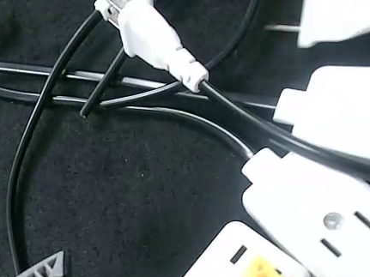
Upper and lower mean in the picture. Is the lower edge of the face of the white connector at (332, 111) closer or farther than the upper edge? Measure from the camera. Closer
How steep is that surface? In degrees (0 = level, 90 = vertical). 4 deg
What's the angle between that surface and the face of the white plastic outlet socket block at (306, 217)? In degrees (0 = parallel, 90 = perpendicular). 3 deg
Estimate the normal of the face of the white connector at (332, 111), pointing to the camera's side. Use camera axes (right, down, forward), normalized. x=-0.16, y=-0.30, z=-0.94
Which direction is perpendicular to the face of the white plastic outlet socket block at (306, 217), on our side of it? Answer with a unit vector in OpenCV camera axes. x=-0.12, y=-0.29, z=-0.95
